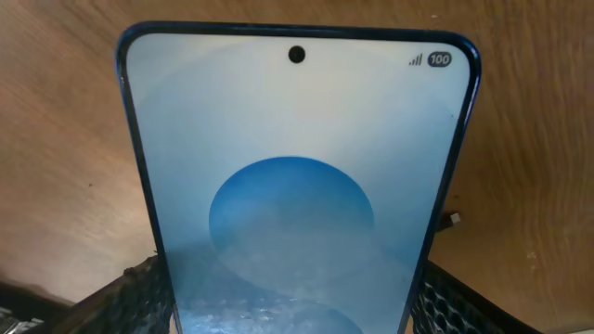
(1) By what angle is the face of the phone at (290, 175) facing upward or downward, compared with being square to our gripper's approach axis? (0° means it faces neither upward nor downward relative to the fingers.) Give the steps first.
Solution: Normal (right, down, forward): [-0.05, 0.44, -0.90]
Fingers: [0.01, -0.44, 0.90]
Result: 0°
